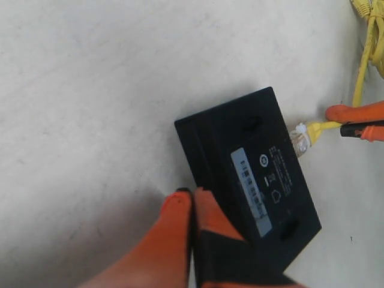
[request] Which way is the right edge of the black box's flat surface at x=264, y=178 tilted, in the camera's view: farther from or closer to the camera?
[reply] Farther
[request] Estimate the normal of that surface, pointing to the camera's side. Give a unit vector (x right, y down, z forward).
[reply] (0.59, -0.14, -0.79)
